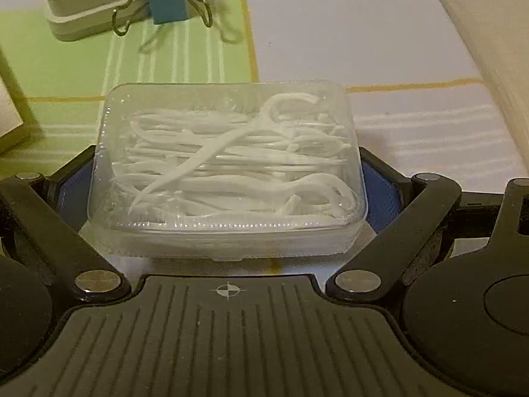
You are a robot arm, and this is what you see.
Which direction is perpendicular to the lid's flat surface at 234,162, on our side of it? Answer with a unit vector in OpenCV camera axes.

[0.08, -0.41, -0.91]

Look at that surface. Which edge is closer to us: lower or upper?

The lower edge

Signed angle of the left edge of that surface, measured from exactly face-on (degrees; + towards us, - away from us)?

2

